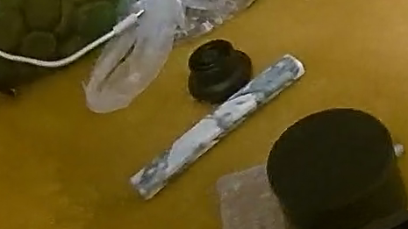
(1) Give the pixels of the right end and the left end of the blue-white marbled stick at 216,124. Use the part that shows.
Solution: 298,58 and 137,191
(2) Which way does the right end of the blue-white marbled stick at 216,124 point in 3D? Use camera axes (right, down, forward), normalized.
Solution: x=0.77, y=-0.62, z=0.17
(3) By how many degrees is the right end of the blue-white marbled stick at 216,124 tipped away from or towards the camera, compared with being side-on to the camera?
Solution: 10 degrees away
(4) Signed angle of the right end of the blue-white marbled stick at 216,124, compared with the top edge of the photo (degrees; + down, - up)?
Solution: -40
